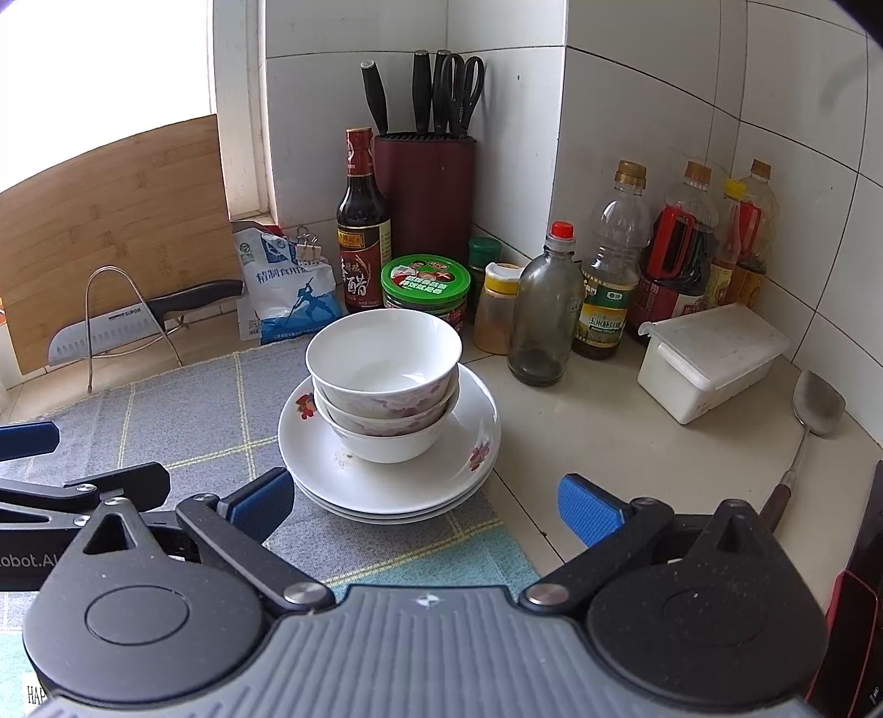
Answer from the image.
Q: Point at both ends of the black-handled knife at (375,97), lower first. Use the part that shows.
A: (384,135) and (367,60)
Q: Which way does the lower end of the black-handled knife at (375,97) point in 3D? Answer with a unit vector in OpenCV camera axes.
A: [0.07, 0.43, 0.90]
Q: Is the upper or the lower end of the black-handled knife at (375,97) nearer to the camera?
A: upper
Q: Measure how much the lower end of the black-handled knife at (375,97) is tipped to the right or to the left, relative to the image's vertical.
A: right by 13 degrees
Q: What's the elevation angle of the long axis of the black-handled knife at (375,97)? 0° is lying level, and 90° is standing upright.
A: 61 degrees
